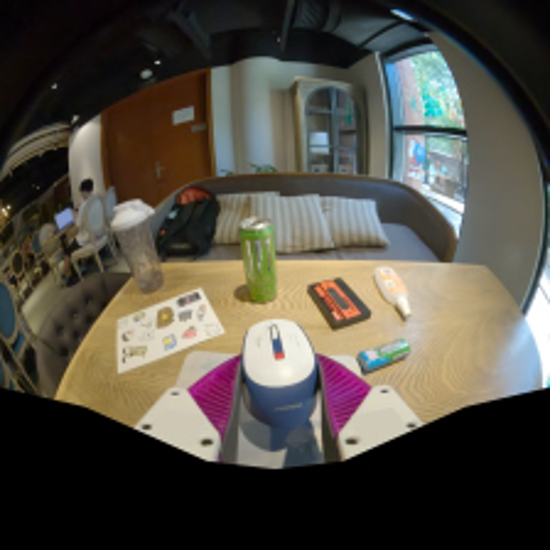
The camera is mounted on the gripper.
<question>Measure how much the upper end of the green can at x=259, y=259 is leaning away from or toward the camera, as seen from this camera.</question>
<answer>29 deg toward the camera</answer>
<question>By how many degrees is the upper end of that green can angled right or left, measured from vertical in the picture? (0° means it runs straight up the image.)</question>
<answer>5 deg left</answer>
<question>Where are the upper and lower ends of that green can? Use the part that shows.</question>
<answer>x=255, y=217 and x=263, y=301</answer>
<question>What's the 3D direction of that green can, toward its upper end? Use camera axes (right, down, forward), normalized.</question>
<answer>[-0.05, -0.85, -0.53]</answer>
